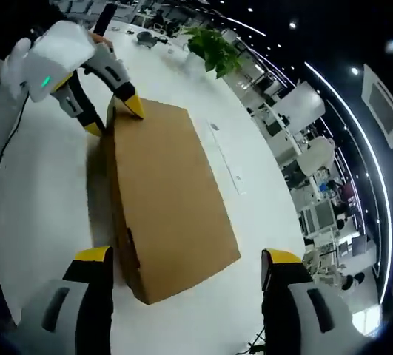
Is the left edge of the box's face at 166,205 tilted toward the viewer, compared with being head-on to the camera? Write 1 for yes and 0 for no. 1
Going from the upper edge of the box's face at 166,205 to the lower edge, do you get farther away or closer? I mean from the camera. closer
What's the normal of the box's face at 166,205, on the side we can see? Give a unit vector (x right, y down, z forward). x=0.61, y=-0.45, z=-0.65
